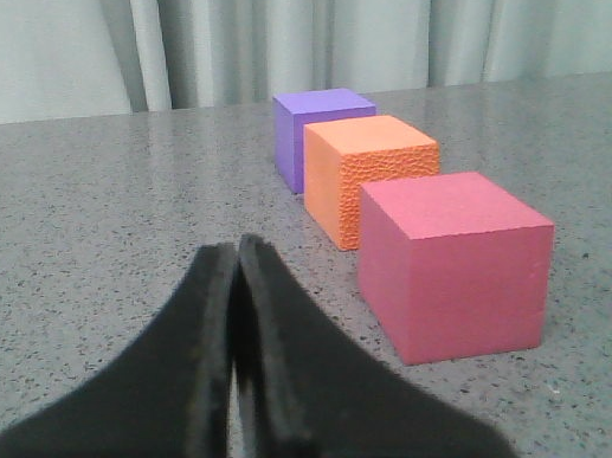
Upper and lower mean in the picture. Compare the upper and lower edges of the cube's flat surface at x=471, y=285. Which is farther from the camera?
lower
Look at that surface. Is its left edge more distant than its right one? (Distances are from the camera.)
no
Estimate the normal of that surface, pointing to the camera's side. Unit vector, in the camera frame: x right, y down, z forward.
x=0.21, y=0.44, z=-0.87
